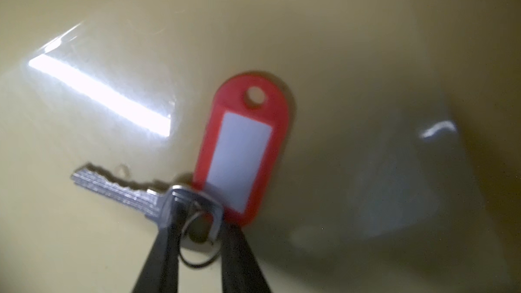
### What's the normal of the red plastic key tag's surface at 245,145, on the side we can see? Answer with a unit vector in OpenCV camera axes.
x=0.08, y=0.42, z=-0.91

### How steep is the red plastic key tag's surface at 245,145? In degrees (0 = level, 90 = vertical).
3°

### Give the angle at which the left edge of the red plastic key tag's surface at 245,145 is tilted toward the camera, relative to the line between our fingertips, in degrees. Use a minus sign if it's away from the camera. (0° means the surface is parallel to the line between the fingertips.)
-8

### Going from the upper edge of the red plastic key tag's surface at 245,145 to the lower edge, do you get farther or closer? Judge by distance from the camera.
Farther

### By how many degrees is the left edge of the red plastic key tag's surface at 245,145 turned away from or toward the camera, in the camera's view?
Toward the camera by 2°

